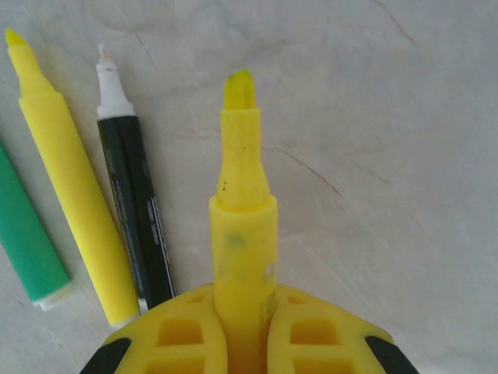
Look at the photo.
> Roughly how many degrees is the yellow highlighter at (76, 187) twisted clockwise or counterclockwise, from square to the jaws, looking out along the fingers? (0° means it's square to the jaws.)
counterclockwise by 21°
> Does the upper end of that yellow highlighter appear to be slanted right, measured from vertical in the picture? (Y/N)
N
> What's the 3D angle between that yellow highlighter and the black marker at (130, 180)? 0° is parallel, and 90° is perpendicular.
9°
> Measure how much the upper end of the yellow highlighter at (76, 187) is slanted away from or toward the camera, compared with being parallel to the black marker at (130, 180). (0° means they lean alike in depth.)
away by 4°
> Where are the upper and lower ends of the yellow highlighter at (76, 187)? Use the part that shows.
(9, 29) and (132, 320)
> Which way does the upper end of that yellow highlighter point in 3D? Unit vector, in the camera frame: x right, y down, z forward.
x=-0.34, y=-0.93, z=-0.09
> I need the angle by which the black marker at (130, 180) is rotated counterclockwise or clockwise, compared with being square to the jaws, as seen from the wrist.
counterclockwise by 11°
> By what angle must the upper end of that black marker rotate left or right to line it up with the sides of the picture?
turn it right by 13°
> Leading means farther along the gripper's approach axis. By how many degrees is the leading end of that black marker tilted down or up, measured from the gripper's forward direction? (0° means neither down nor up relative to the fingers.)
up by 69°
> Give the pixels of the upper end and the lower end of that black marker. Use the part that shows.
(100, 44) and (159, 305)
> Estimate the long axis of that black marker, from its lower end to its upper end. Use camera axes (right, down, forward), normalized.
x=-0.19, y=-0.98, z=-0.08
